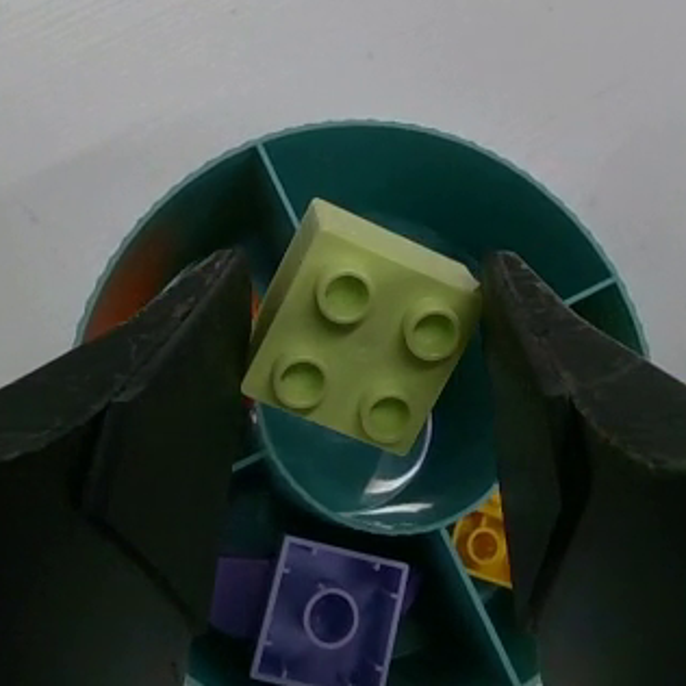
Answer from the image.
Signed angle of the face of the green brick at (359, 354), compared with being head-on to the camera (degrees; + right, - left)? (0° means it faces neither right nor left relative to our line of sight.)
0
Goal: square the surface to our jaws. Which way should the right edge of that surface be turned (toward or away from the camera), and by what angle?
turn it toward the camera by 3 degrees
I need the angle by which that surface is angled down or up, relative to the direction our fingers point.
up by 45 degrees
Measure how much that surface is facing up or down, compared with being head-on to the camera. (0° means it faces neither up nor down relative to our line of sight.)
down by 17 degrees
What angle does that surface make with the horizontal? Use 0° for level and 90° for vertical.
27 degrees
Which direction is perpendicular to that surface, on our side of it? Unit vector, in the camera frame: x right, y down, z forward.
(-0.01, 0.29, -0.96)
